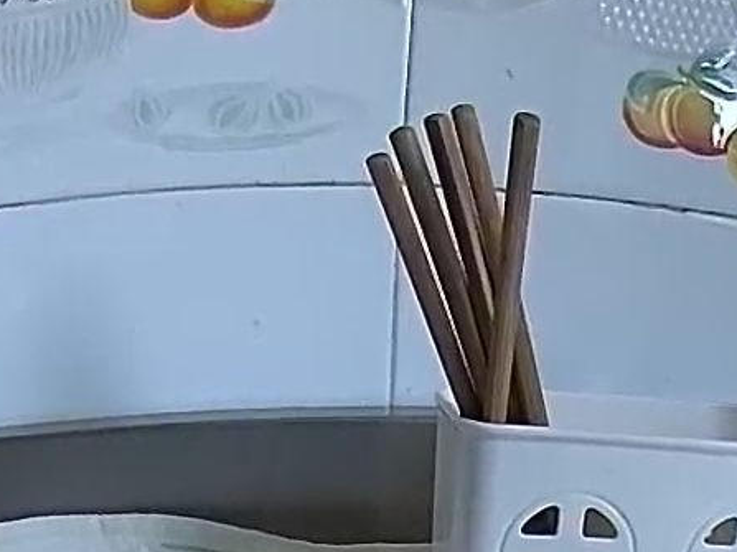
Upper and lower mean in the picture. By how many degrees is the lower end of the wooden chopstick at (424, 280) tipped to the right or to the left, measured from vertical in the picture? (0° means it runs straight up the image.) 20 degrees to the right
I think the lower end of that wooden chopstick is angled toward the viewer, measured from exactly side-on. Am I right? no
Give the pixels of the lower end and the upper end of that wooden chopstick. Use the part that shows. (470, 411) and (377, 152)
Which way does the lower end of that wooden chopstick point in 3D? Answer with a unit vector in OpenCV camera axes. (0.34, 0.90, 0.27)
